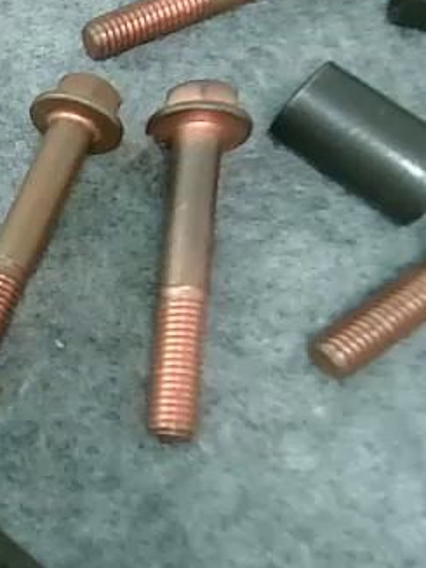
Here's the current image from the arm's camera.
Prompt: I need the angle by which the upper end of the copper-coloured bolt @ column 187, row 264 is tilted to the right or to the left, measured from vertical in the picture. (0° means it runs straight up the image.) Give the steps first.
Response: Ends: upper column 205, row 80; lower column 169, row 441
Result: 6° right.

